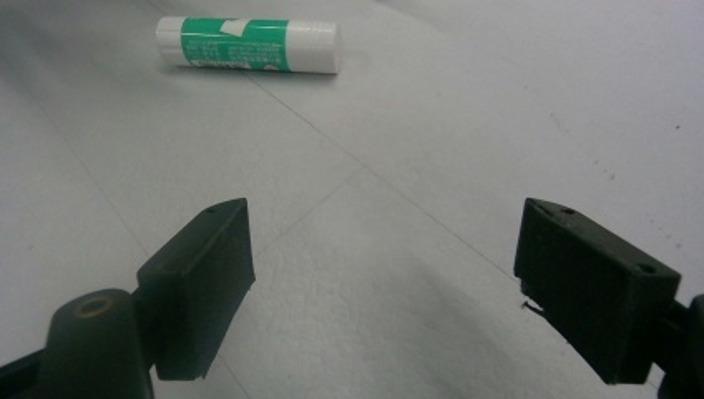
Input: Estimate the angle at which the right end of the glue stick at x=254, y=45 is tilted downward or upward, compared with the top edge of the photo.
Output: 3° downward.
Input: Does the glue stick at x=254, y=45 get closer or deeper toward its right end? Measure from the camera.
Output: Closer.
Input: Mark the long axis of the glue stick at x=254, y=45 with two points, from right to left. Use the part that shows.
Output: x=341, y=49 and x=156, y=41
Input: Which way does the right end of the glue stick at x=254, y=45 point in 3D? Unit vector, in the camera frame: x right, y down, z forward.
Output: [0.99, 0.09, -0.09]
